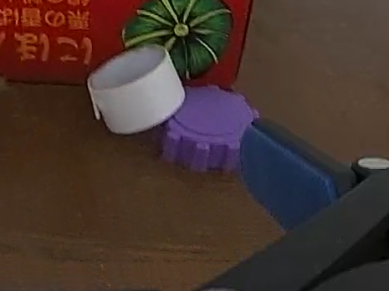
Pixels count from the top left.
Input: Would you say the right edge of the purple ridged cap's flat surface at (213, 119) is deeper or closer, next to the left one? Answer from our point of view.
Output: Deeper
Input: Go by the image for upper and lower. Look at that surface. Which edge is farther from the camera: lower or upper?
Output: The upper edge
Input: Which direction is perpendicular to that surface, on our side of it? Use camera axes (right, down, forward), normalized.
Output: (0.18, -0.72, -0.68)
